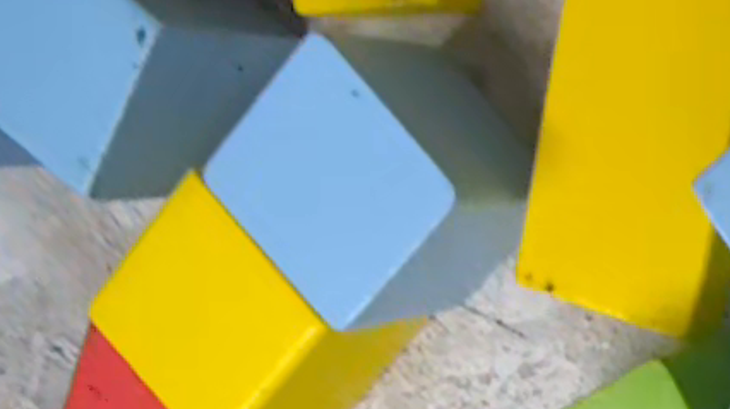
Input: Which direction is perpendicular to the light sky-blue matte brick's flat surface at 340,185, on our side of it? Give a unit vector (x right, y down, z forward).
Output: x=-0.57, y=0.06, z=-0.82
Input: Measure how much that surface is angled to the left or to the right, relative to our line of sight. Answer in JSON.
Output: {"direction": "left", "degrees": 36}
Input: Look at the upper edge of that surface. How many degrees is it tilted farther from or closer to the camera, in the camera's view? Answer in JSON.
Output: {"direction": "closer", "degrees": 4}
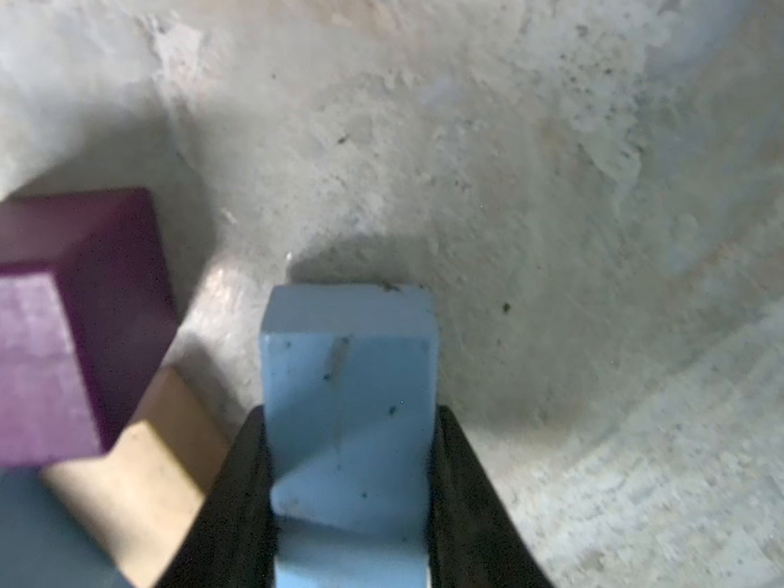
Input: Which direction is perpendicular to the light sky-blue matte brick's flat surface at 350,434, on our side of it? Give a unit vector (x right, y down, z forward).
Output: x=0.08, y=0.44, z=-0.90
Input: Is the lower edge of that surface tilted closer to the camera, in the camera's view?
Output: no
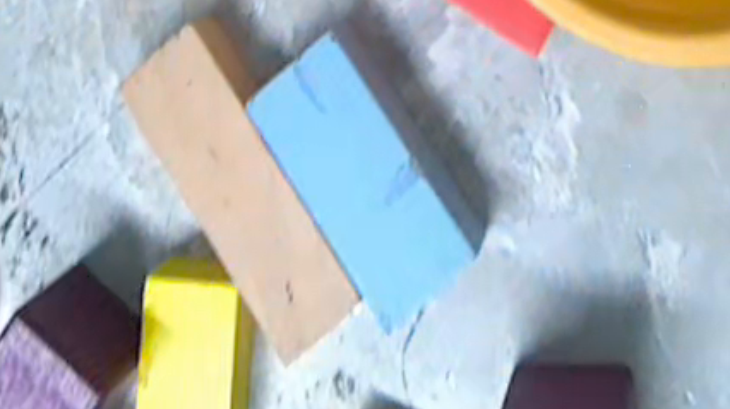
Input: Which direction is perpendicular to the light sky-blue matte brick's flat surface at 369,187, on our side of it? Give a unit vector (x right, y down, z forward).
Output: x=-0.25, y=0.28, z=-0.93
